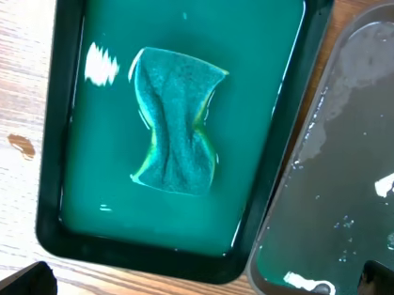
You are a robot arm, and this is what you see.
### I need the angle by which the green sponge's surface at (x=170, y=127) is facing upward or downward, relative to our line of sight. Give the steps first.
Normal (right, down, forward): x=-0.01, y=0.24, z=-0.97
Result: Downward by 10°.

